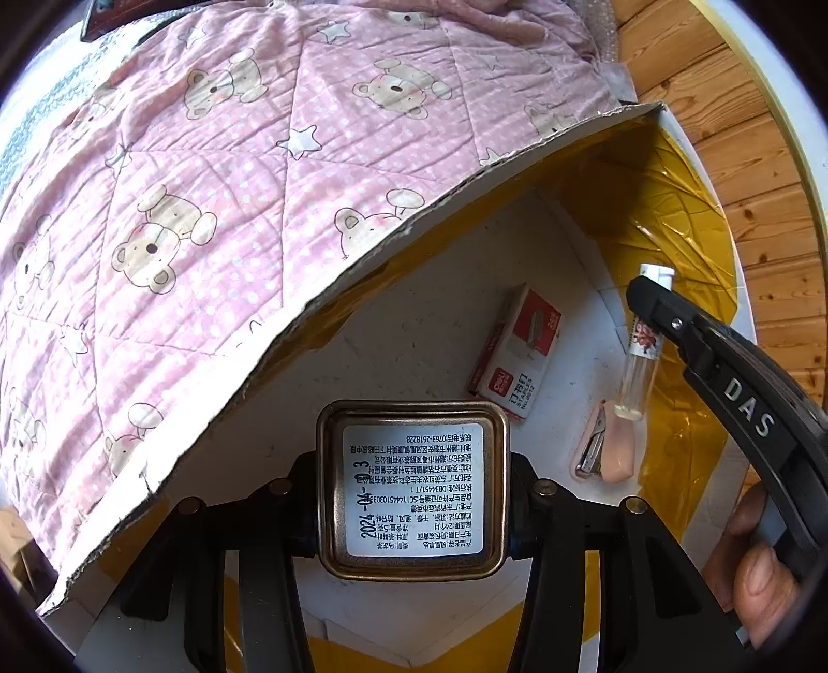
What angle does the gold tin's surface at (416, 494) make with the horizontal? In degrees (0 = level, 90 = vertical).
18°
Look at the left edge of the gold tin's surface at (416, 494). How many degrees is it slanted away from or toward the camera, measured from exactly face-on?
toward the camera by 4°
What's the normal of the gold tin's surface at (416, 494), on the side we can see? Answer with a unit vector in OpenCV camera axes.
x=0.07, y=-0.27, z=-0.96
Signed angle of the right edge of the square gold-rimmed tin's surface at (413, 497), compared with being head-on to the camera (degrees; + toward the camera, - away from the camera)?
-4
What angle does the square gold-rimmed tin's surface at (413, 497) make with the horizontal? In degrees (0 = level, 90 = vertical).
18°
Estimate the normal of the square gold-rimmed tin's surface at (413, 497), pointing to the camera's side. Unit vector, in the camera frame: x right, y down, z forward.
x=0.07, y=-0.27, z=-0.96
